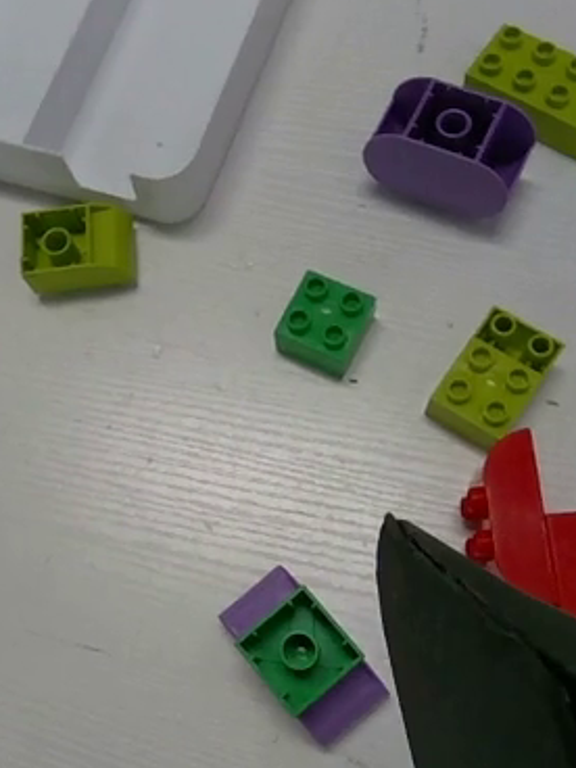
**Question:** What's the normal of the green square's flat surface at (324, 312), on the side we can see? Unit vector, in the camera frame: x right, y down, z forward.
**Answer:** x=-0.08, y=-0.33, z=-0.94

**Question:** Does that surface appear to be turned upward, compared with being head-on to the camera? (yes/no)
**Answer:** Yes

